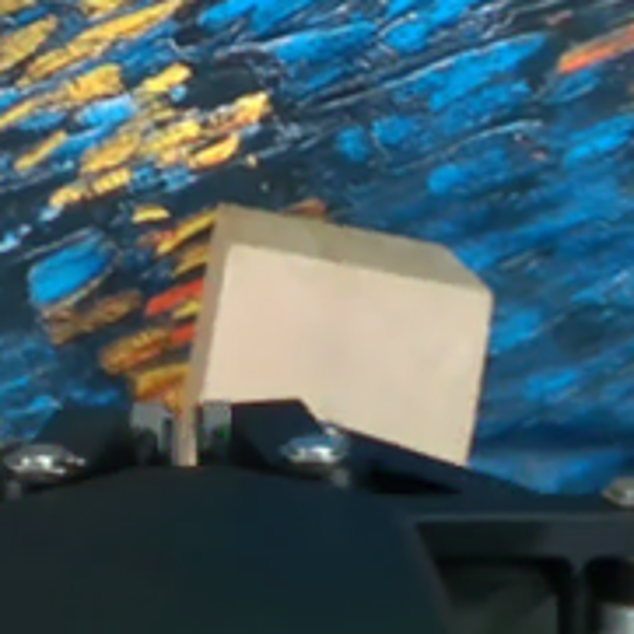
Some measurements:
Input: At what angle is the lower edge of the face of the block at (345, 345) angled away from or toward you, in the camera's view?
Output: 12 deg away from me.
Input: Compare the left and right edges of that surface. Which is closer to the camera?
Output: The left edge.
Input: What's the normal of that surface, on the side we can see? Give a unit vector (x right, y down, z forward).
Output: [0.12, 0.20, -0.97]
